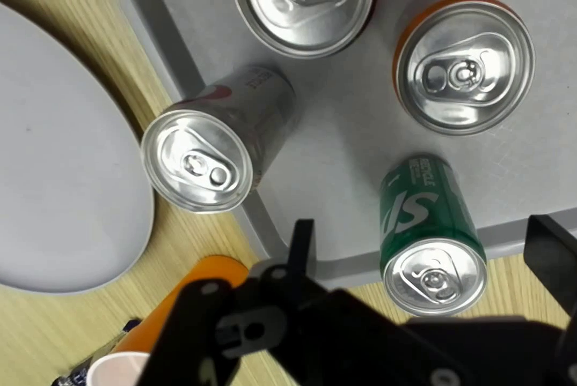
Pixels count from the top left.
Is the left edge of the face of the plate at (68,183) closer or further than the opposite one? further
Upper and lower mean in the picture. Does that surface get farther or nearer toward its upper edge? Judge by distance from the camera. nearer
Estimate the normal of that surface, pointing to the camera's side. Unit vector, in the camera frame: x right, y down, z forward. (-0.22, 0.47, -0.86)
